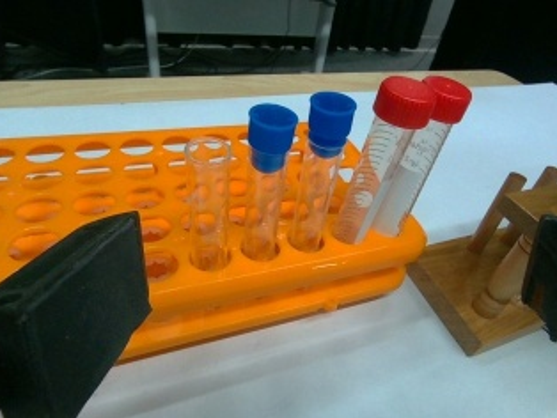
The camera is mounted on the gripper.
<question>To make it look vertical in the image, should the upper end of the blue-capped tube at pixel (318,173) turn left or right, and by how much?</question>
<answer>Turn it left by 13 degrees</answer>
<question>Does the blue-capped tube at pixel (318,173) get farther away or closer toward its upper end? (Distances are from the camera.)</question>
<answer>Closer</answer>
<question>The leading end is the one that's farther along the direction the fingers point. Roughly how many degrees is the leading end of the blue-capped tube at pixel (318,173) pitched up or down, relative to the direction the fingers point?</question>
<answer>Down by 62 degrees</answer>
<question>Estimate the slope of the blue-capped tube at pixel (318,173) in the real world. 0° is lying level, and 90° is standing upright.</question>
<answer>85 degrees</answer>
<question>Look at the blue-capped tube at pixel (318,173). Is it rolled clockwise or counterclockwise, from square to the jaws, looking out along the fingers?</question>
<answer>Clockwise</answer>
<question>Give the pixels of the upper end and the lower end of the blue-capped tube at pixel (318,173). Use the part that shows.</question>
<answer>(336,92) and (301,250)</answer>
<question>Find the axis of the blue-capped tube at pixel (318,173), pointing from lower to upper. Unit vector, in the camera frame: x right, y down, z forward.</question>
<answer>(0.09, -0.69, -0.71)</answer>
